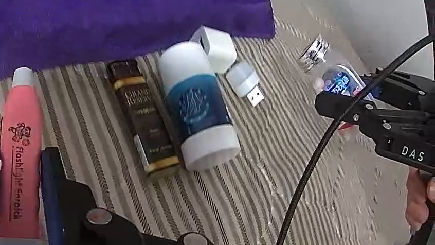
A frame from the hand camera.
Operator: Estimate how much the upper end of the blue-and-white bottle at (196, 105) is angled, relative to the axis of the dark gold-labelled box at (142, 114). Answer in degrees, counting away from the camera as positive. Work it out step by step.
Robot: Ends: upper (174, 44); lower (214, 167)
Axis, lower to upper (right, down, forward): [-0.32, -0.89, 0.32]
Other ends: upper (117, 58); lower (165, 171)
Other axis, lower to upper: [-0.46, -0.86, 0.22]
Result: 6
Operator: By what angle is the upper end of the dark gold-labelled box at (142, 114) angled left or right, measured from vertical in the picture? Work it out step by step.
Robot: Ends: upper (117, 58); lower (165, 171)
Result: Left by 23 degrees.
